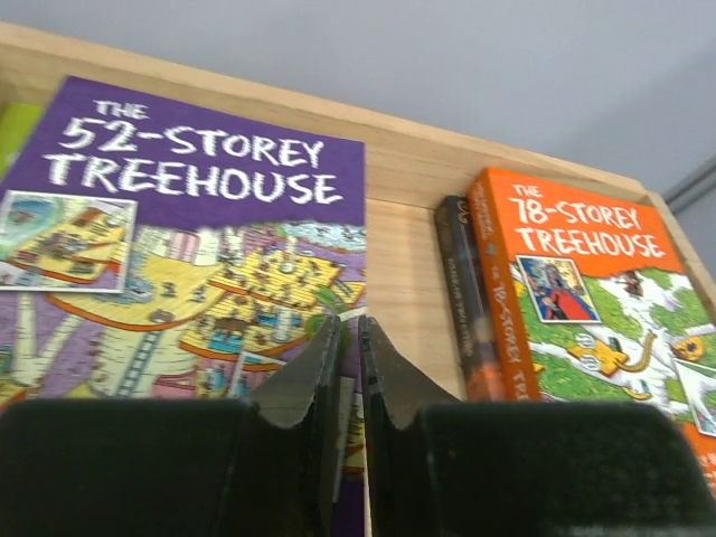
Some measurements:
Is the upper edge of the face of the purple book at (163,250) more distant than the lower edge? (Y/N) Y
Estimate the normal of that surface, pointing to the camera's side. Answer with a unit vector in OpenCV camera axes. [0.31, -0.54, -0.78]
